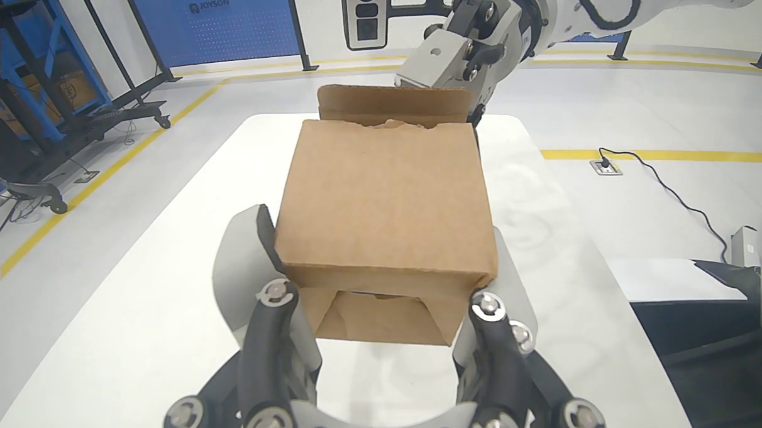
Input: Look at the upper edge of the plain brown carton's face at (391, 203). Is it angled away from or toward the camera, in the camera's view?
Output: Away
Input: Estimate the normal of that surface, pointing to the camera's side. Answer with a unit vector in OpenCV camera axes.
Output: x=-0.01, y=-0.51, z=-0.86
